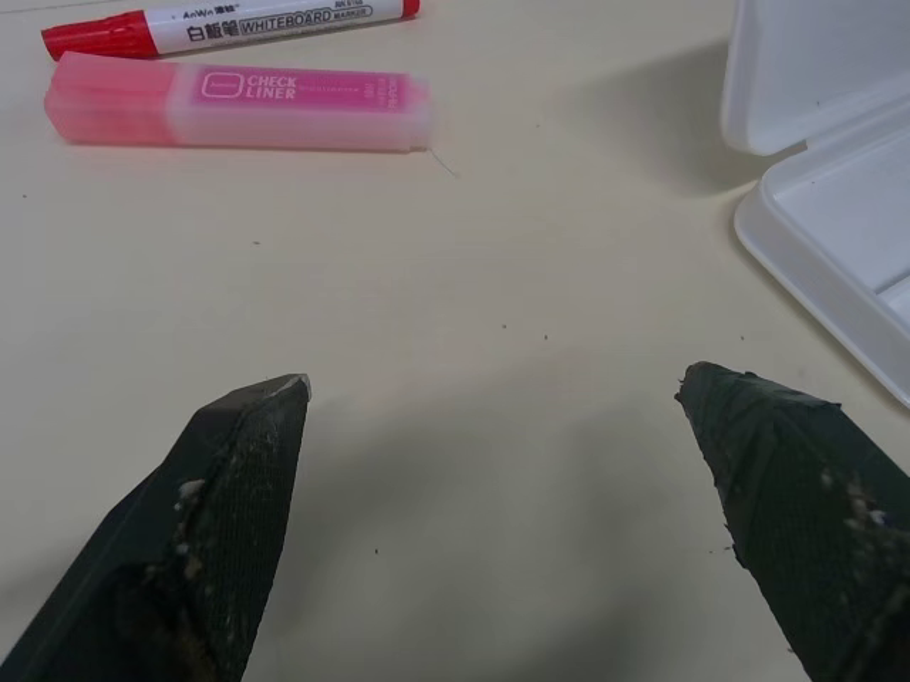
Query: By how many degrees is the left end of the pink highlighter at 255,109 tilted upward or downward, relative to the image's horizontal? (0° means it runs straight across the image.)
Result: 3° up
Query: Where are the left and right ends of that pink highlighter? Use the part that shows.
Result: 43,98 and 430,118
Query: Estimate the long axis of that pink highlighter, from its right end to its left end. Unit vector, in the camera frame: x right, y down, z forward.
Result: [-0.99, -0.01, -0.13]
